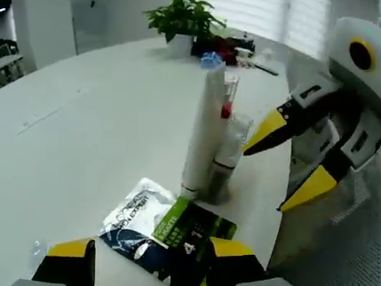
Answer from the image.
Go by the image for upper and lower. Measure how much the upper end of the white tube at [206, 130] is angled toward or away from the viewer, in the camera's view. Toward by 39 degrees
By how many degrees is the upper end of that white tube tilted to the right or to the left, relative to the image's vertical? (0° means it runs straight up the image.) Right by 14 degrees
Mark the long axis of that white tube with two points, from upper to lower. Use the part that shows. [220, 62] and [187, 198]
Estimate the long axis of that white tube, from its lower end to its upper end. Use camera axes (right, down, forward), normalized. x=0.16, y=-0.77, z=-0.61
